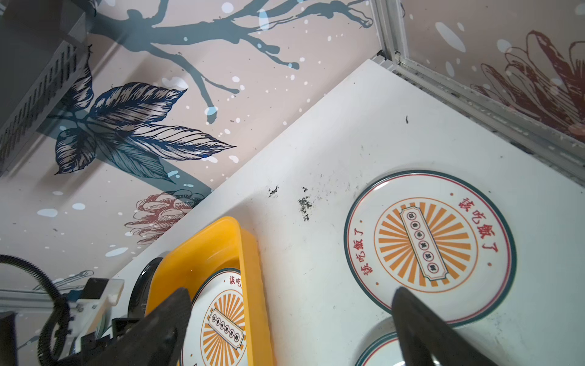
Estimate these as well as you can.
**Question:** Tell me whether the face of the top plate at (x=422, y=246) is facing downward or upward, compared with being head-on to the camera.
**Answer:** Upward

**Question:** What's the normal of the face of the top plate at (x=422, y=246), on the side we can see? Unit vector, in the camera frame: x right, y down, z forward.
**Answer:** (-0.51, -0.44, -0.73)

